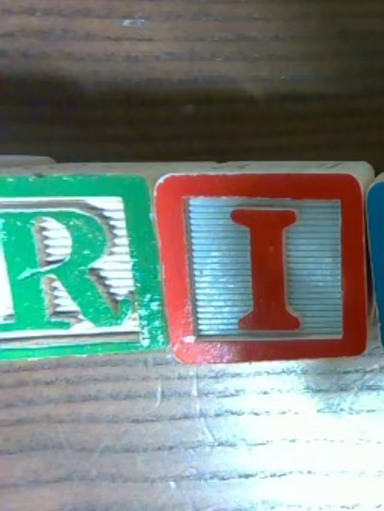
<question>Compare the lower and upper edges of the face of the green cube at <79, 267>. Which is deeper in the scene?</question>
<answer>Lower</answer>
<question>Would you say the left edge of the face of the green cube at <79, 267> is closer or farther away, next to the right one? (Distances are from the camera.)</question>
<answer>Farther away</answer>
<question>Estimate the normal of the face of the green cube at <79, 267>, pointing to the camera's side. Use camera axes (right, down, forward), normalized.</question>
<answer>[-0.37, 0.22, -0.90]</answer>
